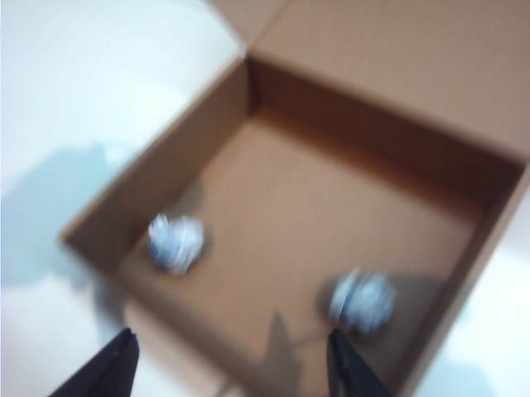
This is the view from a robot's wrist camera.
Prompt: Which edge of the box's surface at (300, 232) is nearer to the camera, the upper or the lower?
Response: lower

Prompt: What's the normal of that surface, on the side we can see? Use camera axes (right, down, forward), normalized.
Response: (-0.19, -0.44, -0.88)

